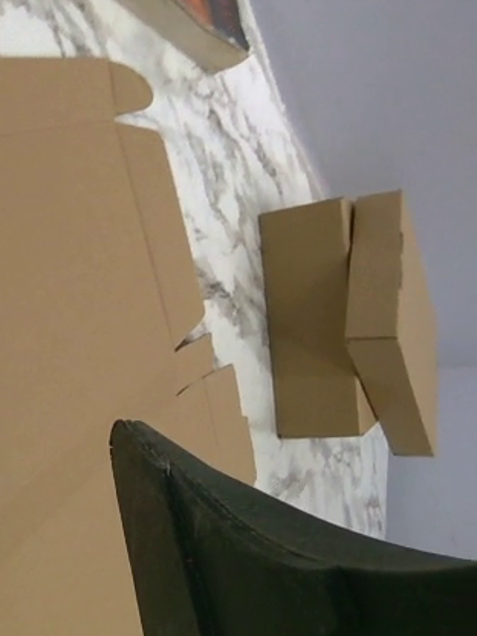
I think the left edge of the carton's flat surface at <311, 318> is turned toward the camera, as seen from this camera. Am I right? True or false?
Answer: False.
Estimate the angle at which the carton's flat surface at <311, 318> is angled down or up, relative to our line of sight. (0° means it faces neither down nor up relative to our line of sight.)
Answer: Down by 3 deg.
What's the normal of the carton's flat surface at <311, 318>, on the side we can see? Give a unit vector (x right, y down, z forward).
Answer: [-0.36, 0.05, -0.93]
